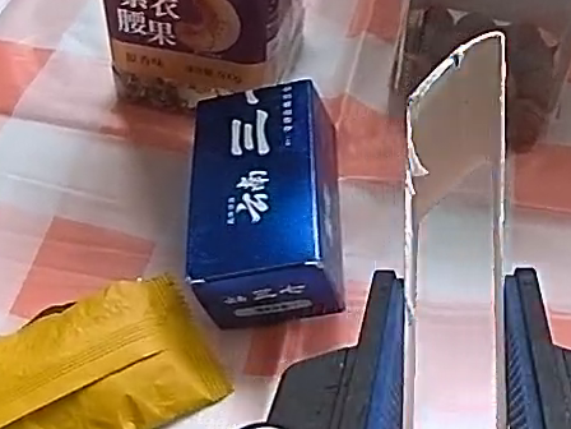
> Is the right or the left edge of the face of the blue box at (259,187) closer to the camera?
The right edge
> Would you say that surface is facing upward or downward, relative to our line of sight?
Upward
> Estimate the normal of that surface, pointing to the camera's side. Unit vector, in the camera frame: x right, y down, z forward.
[-0.22, -0.61, -0.77]
